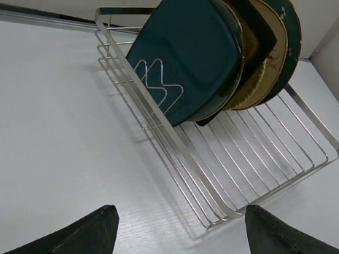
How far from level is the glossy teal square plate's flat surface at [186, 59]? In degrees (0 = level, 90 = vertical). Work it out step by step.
Normal (right, down, forward): [-0.62, 0.03, -0.78]
Up: [0.31, -0.63, -0.71]
Result: 70 degrees
